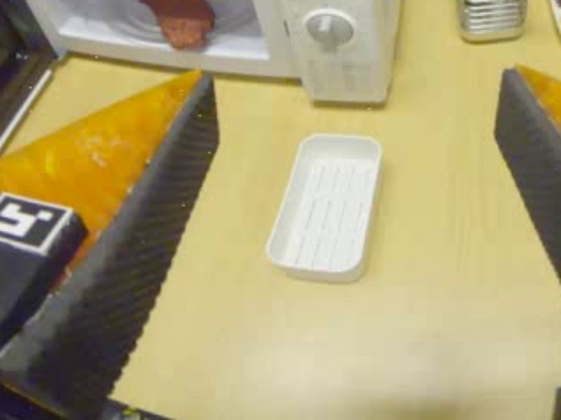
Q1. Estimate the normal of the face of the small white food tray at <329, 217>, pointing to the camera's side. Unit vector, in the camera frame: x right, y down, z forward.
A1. [-0.29, -0.42, -0.86]

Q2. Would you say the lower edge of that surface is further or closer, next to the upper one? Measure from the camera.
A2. closer

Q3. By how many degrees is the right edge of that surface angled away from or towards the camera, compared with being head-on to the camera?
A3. 14° towards the camera

